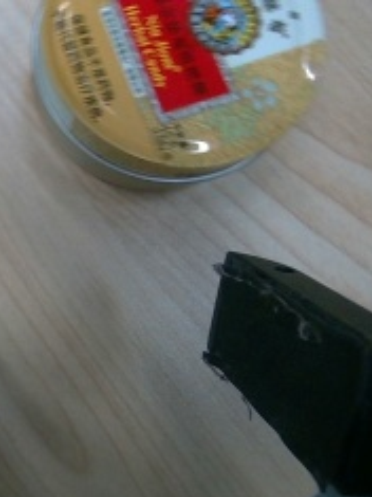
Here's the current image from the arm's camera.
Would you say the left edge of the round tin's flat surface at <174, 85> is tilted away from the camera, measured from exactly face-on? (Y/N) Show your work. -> Normal (right, down, forward): [0.41, -0.13, -0.90]
Result: N
